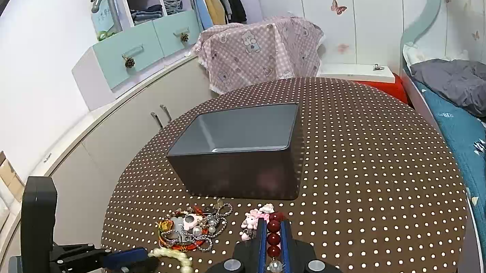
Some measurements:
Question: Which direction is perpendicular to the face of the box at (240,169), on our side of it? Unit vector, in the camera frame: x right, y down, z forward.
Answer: [-0.29, 0.57, -0.77]

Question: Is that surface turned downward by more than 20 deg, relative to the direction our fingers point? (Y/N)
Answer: Y

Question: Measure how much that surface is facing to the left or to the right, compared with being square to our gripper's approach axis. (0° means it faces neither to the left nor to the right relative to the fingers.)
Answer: Left by 13 deg

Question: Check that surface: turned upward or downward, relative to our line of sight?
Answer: Down

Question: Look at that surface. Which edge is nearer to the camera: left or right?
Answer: Right

